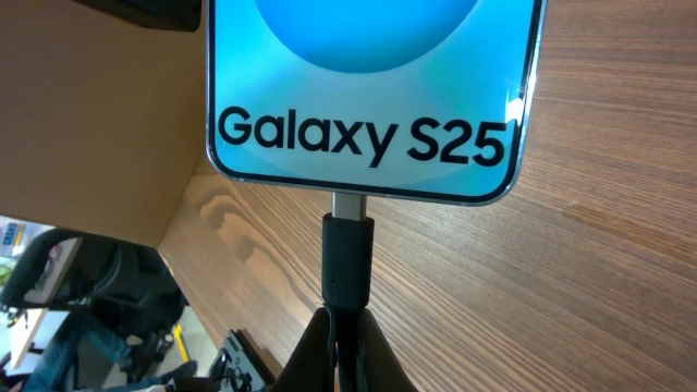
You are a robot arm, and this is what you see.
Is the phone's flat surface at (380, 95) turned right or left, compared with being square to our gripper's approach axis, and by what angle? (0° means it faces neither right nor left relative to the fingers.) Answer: left by 8°
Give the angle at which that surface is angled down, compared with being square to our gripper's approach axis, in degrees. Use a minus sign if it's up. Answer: -15
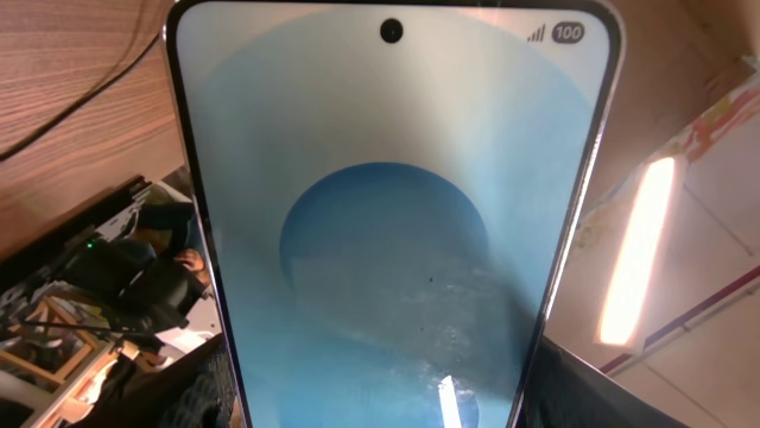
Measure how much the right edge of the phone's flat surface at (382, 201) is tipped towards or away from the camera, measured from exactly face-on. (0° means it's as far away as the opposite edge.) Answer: towards by 1°
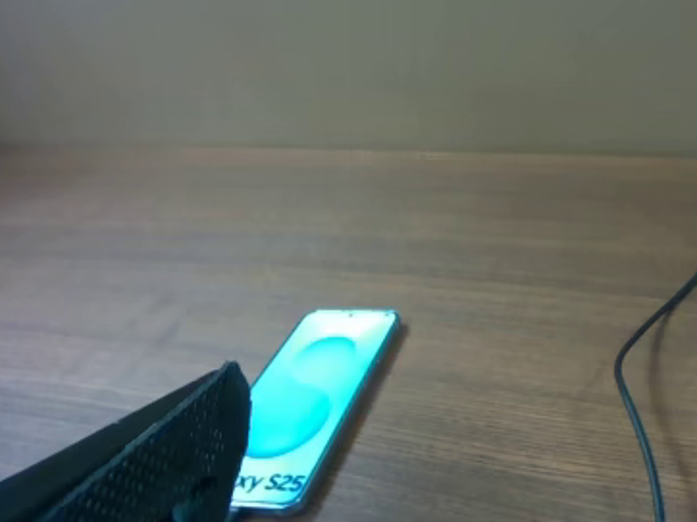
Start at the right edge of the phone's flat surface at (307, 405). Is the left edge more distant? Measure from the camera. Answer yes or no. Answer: yes
